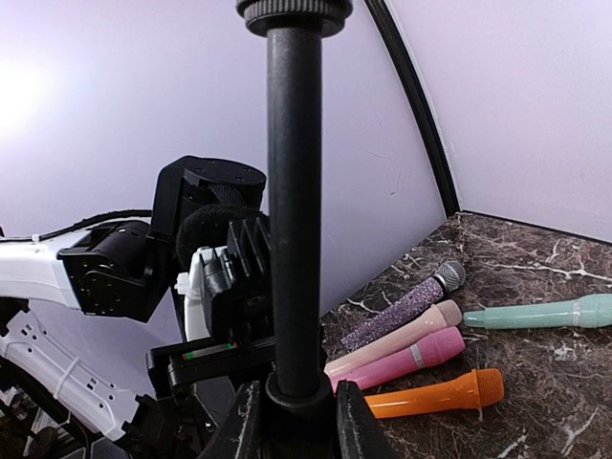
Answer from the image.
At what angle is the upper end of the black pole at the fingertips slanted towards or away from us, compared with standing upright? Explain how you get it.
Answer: Ends: upper <292, 27>; lower <300, 398>
Axis, lower to upper (right, down, forward): [-0.02, -0.97, -0.25]
Up: [-0.40, -0.84, -0.37]
Result: Away from us by 5 degrees.
